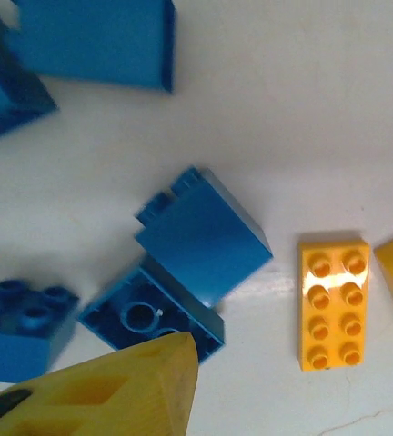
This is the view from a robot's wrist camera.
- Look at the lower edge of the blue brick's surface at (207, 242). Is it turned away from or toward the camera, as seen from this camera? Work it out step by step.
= Normal (right, down, forward): (-0.05, 0.25, -0.97)
Result: away from the camera
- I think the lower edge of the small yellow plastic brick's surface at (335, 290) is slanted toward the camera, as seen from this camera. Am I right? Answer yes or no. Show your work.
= Normal (right, down, forward): (-0.08, 0.24, -0.97)
Result: no
